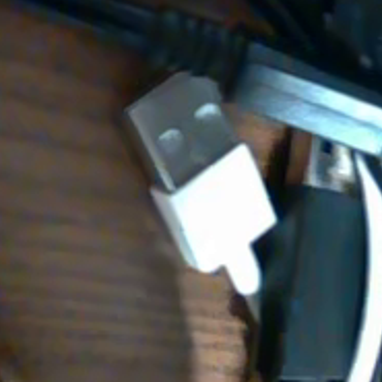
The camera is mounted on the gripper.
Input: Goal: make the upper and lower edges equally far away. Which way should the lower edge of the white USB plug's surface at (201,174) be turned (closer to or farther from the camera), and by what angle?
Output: turn it 9 degrees closer to the camera
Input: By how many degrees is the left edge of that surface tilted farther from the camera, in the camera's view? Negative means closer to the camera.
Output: -31
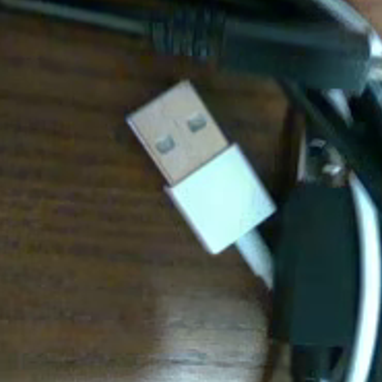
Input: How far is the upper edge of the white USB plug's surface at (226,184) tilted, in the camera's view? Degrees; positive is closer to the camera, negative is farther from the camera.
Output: 1
